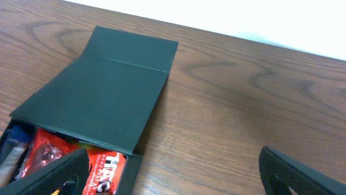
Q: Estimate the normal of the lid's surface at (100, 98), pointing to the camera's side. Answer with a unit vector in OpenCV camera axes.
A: (0.08, -0.69, -0.72)
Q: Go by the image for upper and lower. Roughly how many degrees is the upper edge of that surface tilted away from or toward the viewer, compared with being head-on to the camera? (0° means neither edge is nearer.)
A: 44° away
